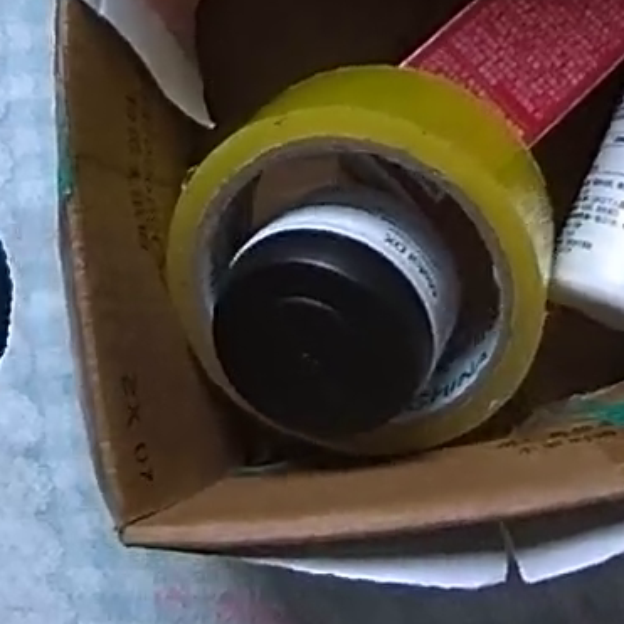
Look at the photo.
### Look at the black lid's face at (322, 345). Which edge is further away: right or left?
Left.

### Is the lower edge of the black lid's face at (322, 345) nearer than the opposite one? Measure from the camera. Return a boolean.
False

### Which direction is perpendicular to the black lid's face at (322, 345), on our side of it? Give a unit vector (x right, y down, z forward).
[-0.18, 0.43, -0.88]

